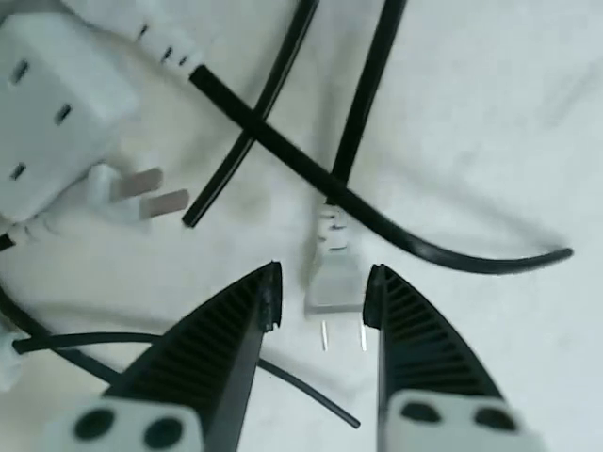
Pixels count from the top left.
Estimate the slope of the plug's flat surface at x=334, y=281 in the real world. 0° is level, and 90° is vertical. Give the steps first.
Normal (right, down, forward): (-0.02, 0.12, -0.99)
Up: (-0.05, 0.48, -0.88)
Result: 22 degrees
